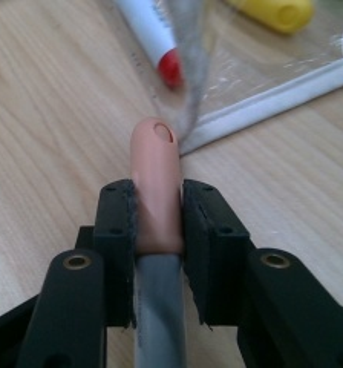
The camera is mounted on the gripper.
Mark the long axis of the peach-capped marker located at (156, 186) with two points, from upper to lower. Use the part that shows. (149, 118) and (164, 254)
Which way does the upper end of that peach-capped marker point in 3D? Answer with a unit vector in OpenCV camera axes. x=-0.11, y=-0.87, z=0.48
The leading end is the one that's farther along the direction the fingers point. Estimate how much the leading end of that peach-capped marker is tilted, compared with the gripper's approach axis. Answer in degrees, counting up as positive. 43
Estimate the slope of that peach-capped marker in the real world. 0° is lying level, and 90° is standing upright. 5 degrees
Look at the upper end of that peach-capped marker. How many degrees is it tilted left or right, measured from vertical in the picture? 6 degrees left
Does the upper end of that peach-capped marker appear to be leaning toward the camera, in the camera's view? no
